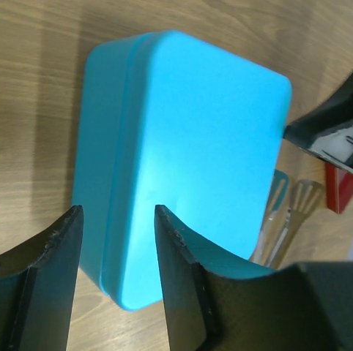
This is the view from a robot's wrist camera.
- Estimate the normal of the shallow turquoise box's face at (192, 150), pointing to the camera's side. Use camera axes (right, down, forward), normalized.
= (0.73, 0.24, -0.64)
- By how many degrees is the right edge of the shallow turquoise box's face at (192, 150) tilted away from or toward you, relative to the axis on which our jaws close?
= away by 37°
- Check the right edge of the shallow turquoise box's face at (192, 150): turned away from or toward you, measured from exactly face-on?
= away
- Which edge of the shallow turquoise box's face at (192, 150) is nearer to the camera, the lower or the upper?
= upper
